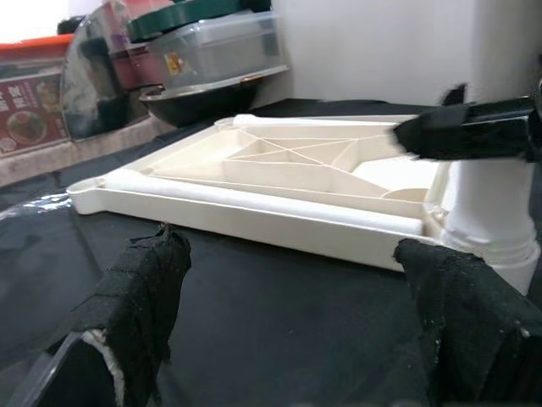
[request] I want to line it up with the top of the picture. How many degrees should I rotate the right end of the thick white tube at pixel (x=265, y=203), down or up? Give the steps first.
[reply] Ends: right (x=422, y=228); left (x=104, y=177)
Result: turn it up by 9°
